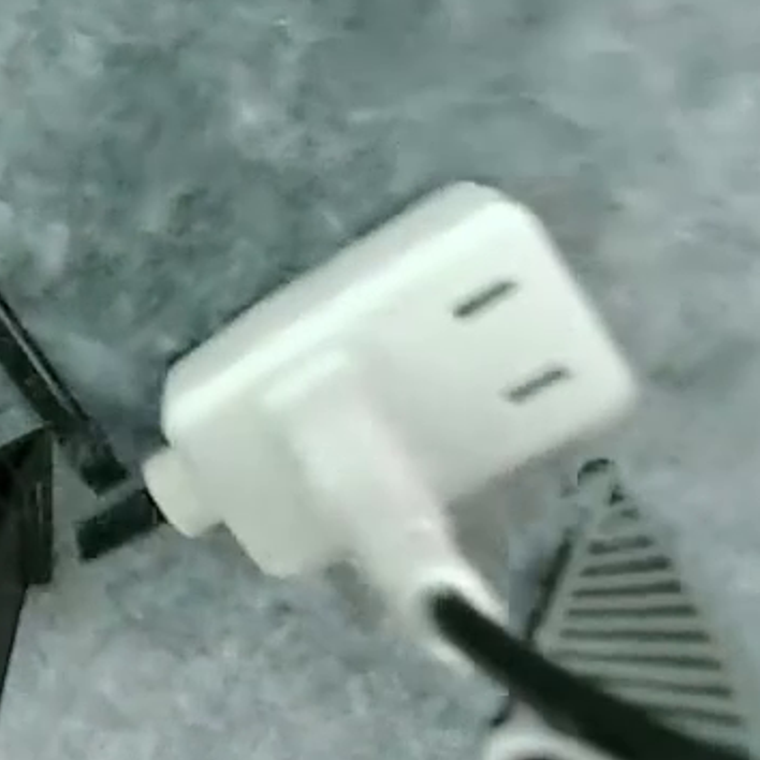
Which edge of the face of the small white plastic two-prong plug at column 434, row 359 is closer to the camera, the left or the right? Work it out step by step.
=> Normal (right, down, forward): (0.13, 0.24, -0.96)
Result: left
